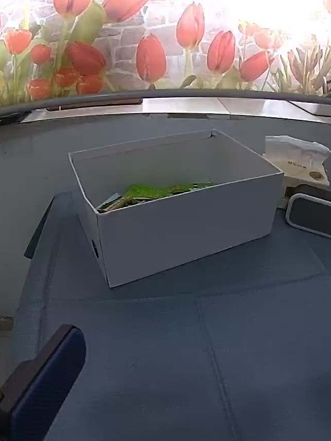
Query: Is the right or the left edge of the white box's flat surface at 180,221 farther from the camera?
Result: Right.
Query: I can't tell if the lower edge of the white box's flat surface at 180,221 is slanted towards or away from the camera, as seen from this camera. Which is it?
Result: Away.
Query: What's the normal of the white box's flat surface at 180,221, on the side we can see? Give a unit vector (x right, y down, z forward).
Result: x=0.42, y=0.51, z=-0.75
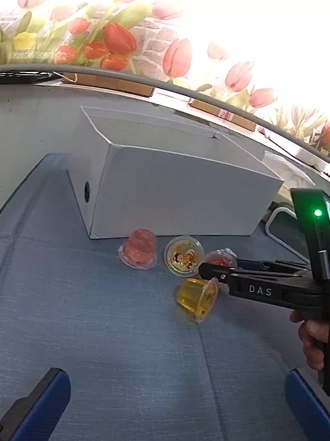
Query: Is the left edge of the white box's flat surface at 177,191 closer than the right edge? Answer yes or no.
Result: Yes.
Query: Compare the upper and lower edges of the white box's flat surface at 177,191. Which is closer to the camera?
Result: Upper.
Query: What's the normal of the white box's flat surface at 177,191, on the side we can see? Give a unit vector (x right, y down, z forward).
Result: x=0.41, y=0.59, z=-0.70
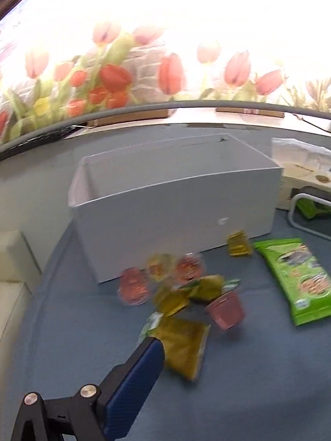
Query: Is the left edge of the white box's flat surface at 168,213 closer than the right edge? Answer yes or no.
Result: Yes.
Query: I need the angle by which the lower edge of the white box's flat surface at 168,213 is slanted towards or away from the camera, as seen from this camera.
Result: 30 degrees away.
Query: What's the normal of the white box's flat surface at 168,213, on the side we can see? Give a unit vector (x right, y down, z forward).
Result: x=0.25, y=0.50, z=-0.83
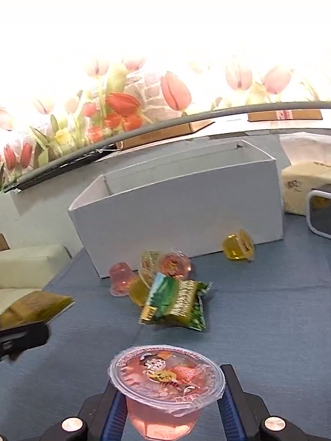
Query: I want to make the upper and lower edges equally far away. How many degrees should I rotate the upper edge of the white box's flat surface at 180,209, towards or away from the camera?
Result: Turn it 21 degrees away from the camera.
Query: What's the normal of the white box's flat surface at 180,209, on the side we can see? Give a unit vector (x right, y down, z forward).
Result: x=-0.03, y=0.39, z=-0.92
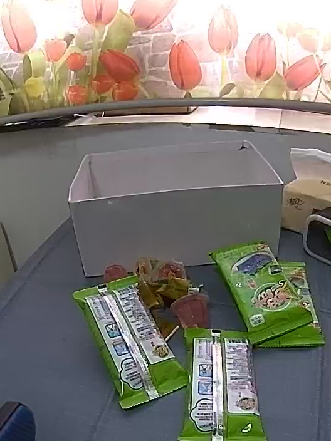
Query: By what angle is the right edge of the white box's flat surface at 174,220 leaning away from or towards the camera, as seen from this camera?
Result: 5 degrees away.
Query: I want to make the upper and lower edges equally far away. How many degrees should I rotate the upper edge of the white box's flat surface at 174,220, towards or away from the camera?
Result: Turn it 27 degrees away from the camera.
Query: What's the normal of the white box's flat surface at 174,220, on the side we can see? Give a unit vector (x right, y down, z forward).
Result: x=0.06, y=0.46, z=-0.89
